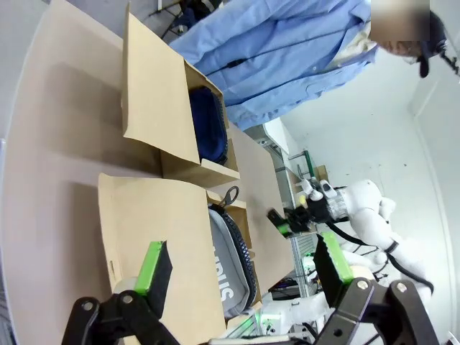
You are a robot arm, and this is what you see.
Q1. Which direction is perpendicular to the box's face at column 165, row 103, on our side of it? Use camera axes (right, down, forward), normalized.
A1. [0.91, -0.27, -0.32]

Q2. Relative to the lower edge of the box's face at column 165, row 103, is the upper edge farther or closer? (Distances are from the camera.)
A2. Farther

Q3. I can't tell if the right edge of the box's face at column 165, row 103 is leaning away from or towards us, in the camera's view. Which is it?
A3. Away from us

